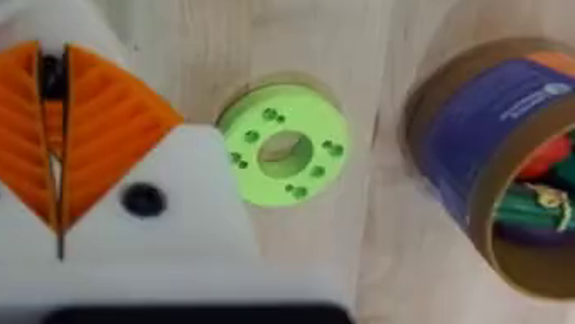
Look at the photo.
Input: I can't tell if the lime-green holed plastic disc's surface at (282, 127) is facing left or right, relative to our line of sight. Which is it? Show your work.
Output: Normal (right, down, forward): (0.37, 0.53, -0.76)
Result: Right.
